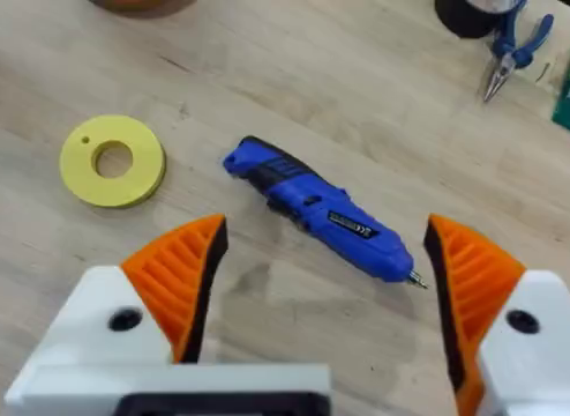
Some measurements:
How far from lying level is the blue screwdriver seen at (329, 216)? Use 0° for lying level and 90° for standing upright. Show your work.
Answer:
Ends: right (425, 291); left (236, 144)
Axis, left to right (right, down, forward): [0.78, 0.61, -0.08]
Up: [0.11, -0.19, -0.98]
Result: 3°.
